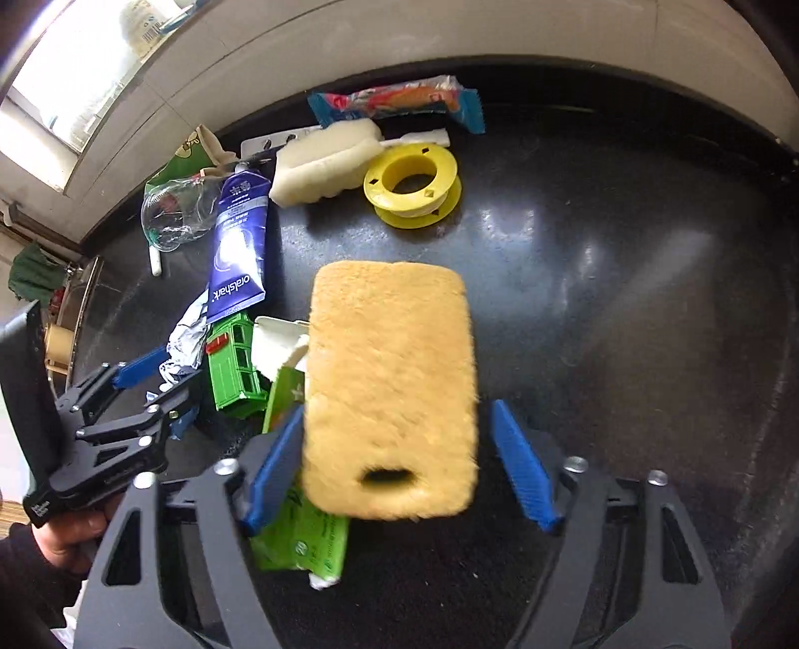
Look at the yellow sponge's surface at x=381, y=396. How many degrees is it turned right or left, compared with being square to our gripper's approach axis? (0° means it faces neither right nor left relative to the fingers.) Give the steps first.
Normal (right, down, forward): [0.12, -0.33, -0.94]
Fingers: [0.01, -0.25, 0.97]
Result: right by 9°

